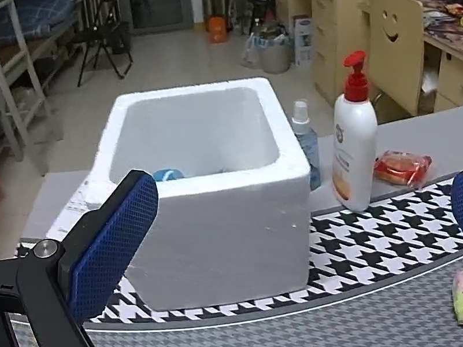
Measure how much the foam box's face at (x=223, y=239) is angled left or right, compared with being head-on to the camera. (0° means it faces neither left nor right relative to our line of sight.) 9 degrees right
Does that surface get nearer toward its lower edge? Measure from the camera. no
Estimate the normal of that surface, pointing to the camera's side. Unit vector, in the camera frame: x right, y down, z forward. (0.11, 0.62, -0.78)
